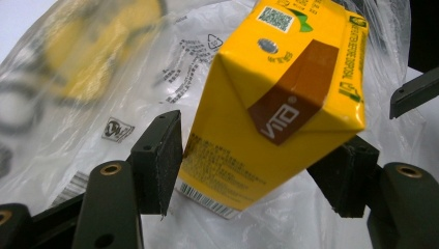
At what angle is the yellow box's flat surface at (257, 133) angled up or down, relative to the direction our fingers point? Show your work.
Normal (right, down, forward): (-0.40, 0.68, -0.61)
Fingers: (0.00, -0.30, 0.95)
Result: down by 31°
